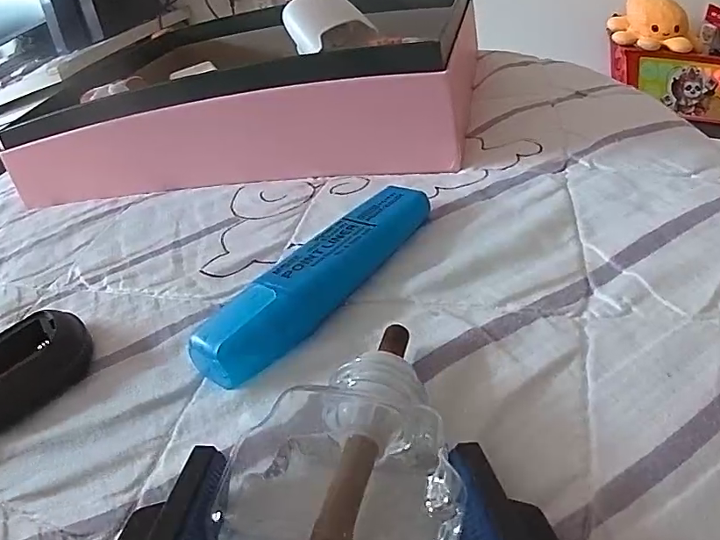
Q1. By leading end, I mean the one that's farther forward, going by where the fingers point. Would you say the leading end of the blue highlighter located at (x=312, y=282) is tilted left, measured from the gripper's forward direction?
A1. nope

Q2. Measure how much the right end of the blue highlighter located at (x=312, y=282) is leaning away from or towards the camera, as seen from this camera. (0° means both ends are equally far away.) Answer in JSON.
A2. {"direction": "away", "degrees": 35}

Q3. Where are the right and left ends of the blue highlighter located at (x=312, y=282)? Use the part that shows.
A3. (x=422, y=191) and (x=203, y=375)

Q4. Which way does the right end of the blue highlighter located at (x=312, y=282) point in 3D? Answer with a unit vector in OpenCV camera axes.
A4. x=0.60, y=-0.53, z=0.60

